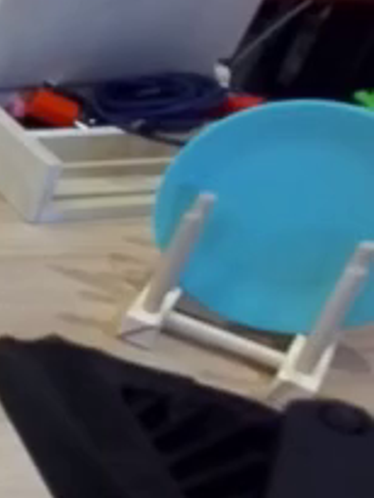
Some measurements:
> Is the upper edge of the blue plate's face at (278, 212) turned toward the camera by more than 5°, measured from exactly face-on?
yes
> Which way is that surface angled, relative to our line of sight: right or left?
left
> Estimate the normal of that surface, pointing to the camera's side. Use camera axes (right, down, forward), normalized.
[-0.23, 0.27, -0.93]
